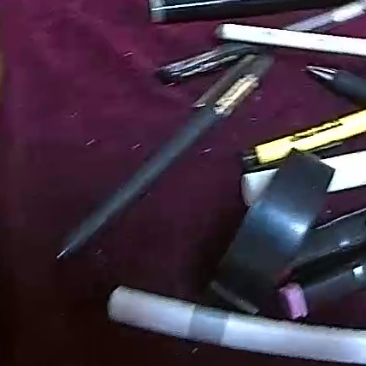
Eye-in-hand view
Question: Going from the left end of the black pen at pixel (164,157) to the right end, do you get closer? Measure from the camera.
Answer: No.

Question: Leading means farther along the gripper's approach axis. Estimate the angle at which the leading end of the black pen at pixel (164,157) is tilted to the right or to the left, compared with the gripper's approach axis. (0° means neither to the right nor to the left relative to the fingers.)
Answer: 43° right.

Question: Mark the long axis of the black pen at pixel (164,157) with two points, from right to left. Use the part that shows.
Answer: (268,53) and (58,258)

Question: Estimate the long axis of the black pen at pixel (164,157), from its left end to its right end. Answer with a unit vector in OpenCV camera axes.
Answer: x=0.64, y=-0.67, z=0.38

